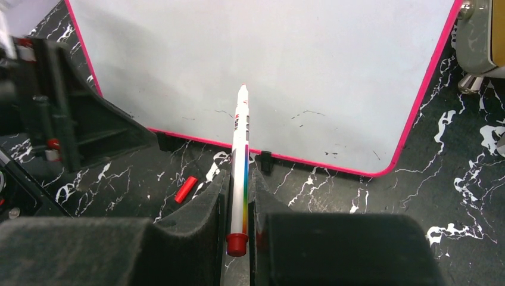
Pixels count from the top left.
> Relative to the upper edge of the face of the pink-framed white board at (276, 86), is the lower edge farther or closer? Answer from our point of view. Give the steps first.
Normal (right, down, forward): (-0.31, 0.53, -0.79)
Result: farther
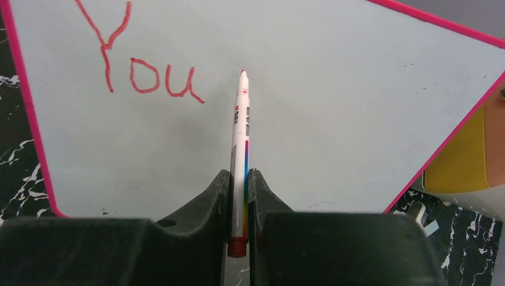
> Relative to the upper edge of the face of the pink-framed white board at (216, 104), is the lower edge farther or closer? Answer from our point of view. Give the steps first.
Normal (right, down, forward): (0.11, 0.59, -0.80)
Result: farther
